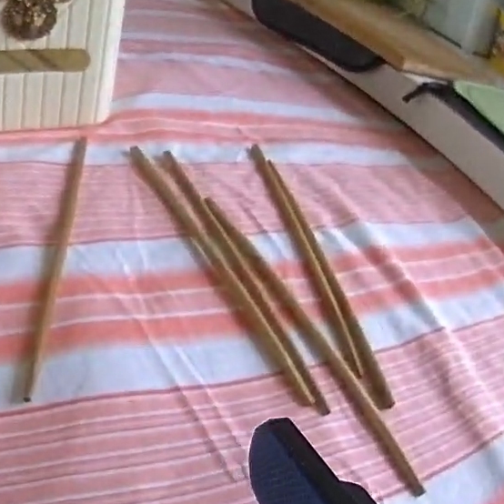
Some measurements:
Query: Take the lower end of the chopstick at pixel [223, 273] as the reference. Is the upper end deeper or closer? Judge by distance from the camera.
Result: Deeper.
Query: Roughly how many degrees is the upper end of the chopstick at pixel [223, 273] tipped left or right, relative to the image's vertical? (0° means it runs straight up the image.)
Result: Left by 35 deg.
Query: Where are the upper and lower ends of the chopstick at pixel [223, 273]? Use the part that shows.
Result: [131, 148] and [307, 402]
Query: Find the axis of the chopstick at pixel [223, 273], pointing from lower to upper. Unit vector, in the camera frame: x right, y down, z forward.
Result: x=-0.51, y=-0.65, z=0.57
